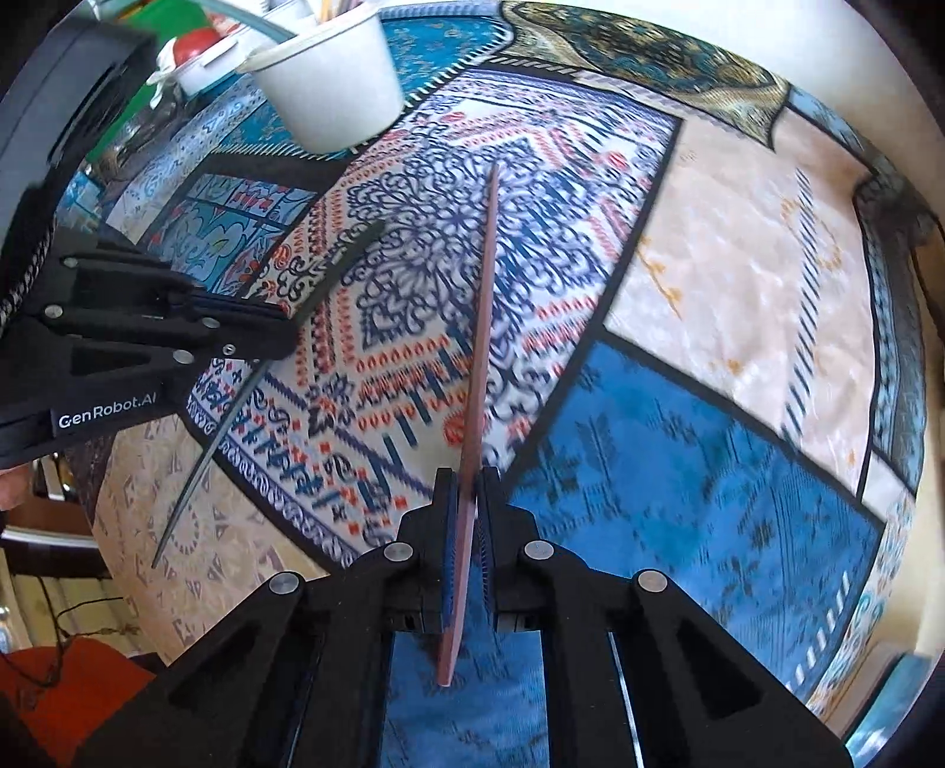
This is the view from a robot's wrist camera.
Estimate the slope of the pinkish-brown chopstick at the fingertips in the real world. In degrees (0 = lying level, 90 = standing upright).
0°
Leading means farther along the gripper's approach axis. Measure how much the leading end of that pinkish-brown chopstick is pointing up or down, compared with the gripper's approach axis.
up by 60°
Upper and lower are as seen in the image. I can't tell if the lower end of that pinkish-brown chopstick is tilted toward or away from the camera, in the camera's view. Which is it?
toward the camera
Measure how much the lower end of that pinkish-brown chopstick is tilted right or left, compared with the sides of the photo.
left by 5°
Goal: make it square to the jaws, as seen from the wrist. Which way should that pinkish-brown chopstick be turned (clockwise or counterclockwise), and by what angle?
turn it counterclockwise by 6°
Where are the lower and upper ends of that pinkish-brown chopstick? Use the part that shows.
column 448, row 686 and column 495, row 164
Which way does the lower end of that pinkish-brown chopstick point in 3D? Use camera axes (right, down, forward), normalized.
x=-0.09, y=0.96, z=-0.28
